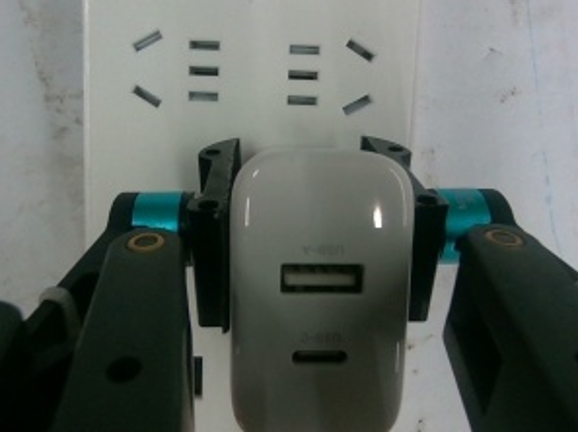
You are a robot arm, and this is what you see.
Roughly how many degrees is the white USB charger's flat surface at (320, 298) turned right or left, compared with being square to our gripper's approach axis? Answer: left by 1°
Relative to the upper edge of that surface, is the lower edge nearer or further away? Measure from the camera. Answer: further away
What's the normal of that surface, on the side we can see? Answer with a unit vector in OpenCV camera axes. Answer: (0.04, 0.16, -0.99)
